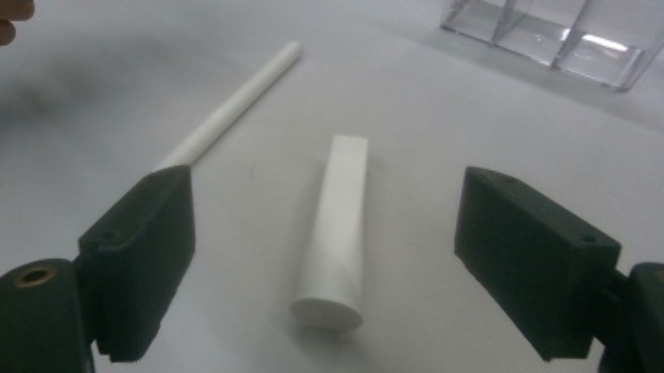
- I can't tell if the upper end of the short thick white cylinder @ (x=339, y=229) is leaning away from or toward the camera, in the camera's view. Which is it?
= Away from the camera
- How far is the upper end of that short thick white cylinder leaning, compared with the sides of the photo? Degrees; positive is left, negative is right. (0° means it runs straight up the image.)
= -7
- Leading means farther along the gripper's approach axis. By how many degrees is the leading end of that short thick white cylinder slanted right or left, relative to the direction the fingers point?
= Right by 12°
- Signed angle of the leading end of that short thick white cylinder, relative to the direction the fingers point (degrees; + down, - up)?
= -28
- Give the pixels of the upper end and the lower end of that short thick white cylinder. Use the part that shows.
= (x=350, y=136) and (x=326, y=328)
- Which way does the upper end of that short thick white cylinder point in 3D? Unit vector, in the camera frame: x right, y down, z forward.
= (0.12, -0.74, 0.66)
